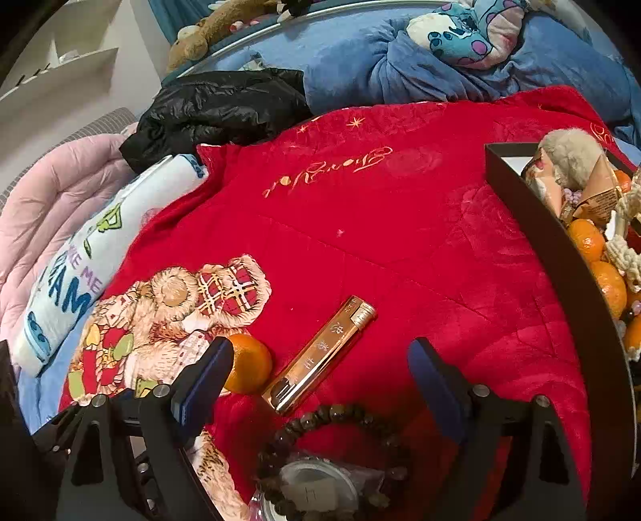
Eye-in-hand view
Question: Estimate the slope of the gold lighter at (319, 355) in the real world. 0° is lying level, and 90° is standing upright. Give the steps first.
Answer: Ends: upper (366, 300); lower (270, 406)
Axis, lower to upper (right, down, forward): (0.66, -0.68, 0.32)
Up: (-0.30, -0.69, -0.66)
Result: 3 degrees

